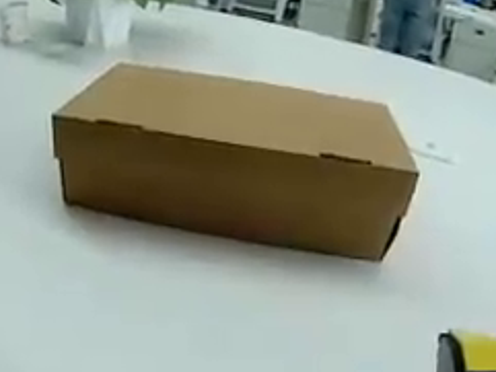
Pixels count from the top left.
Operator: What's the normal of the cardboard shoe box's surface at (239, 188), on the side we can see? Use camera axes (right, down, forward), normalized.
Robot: (-0.12, 0.53, -0.84)
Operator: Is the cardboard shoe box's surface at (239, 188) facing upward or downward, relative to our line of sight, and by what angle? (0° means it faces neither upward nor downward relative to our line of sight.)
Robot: 32 degrees down
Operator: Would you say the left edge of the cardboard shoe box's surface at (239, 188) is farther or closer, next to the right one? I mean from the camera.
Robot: farther
